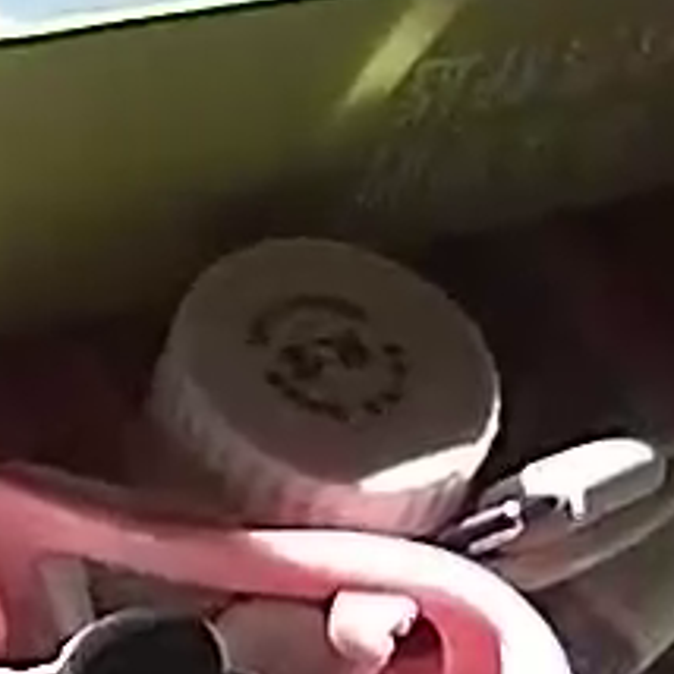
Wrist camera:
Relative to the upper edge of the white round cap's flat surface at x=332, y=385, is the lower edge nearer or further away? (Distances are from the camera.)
nearer
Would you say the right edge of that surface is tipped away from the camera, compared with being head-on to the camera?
yes
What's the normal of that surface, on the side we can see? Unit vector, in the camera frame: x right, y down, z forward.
x=0.26, y=-0.67, z=-0.70
